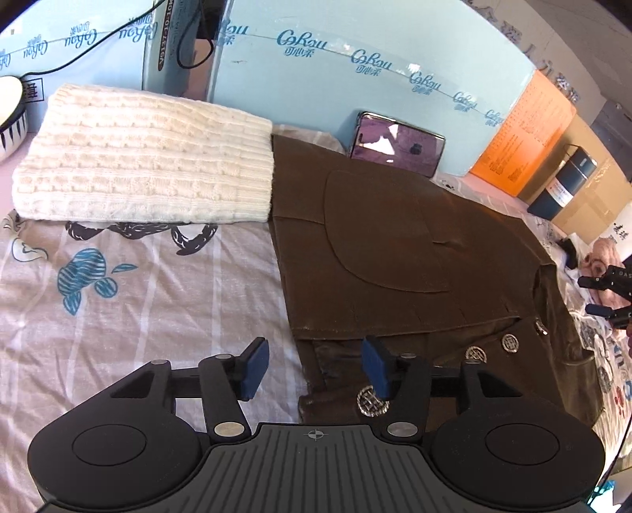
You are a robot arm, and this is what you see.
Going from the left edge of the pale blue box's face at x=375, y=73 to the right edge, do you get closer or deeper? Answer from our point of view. deeper
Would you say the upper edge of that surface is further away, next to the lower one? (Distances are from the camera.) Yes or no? no
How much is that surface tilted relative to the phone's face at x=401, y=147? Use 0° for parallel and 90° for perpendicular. 19 degrees
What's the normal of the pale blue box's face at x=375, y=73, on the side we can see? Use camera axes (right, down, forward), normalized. [0.29, 0.77, -0.56]
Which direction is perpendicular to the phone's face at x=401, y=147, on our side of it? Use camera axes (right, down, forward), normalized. [0.36, 0.53, -0.77]
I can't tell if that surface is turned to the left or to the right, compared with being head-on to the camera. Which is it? right
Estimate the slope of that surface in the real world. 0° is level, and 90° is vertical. 69 degrees
